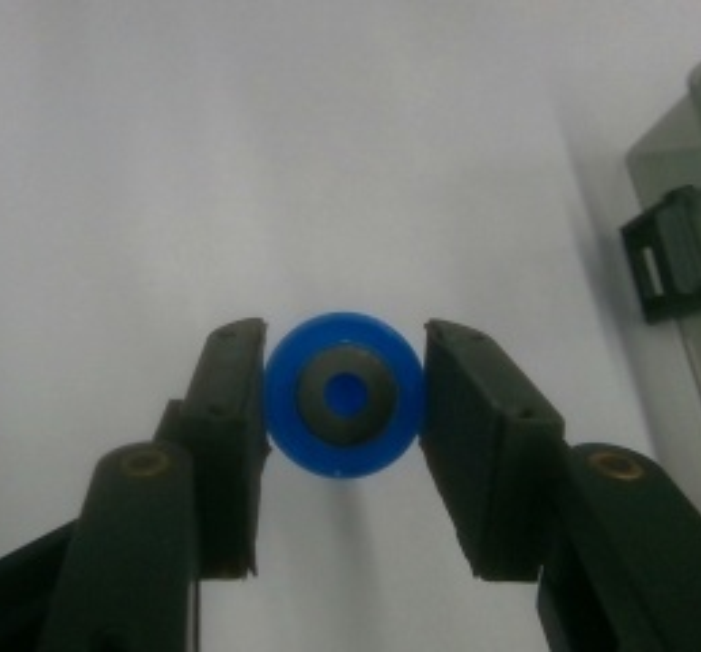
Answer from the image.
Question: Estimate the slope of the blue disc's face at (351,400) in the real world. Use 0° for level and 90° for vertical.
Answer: 17°

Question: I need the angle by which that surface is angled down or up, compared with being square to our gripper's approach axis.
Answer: 16° up

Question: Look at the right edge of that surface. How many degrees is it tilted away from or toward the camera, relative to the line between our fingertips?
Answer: 4° toward

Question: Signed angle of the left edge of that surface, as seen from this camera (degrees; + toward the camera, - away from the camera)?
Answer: 2

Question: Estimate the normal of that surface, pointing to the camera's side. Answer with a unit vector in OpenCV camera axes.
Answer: x=0.03, y=0.02, z=-1.00

